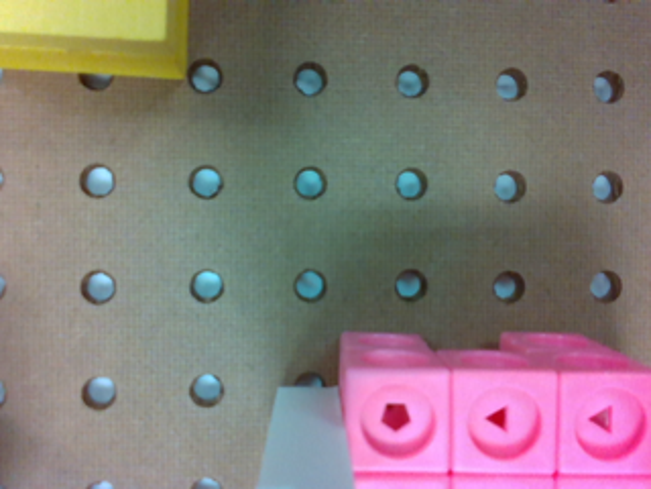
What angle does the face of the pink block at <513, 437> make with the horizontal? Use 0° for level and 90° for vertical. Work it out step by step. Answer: Normal (right, down, forward): (0.03, -0.01, -1.00)
Up: (0.09, 0.03, -1.00)
Result: 4°
